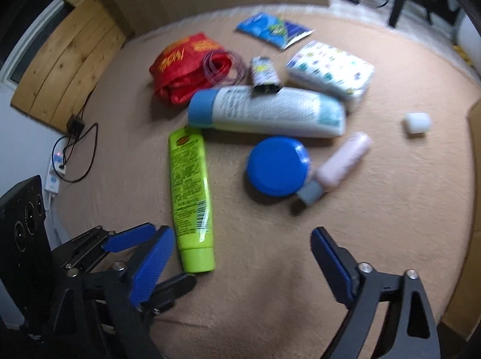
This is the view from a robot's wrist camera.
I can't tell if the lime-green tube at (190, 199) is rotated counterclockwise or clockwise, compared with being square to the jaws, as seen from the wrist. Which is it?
CCW
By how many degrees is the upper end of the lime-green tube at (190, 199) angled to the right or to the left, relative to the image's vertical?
6° left
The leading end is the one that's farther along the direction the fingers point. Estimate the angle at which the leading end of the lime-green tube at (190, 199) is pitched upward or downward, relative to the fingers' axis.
50° up
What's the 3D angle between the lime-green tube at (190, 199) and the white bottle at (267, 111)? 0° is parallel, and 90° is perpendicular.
64°
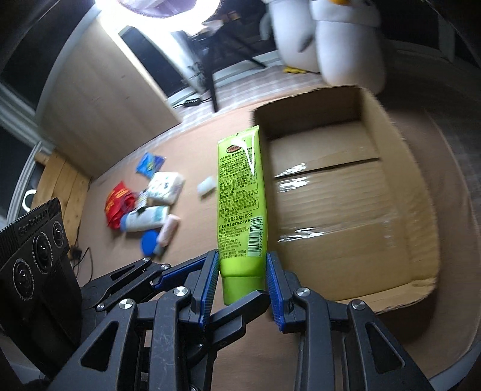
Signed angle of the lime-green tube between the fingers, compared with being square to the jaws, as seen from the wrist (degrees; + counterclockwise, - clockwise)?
2
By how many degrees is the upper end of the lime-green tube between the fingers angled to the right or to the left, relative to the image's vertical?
1° left
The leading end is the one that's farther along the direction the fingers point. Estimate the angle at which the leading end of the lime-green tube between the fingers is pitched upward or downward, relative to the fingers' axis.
54° up
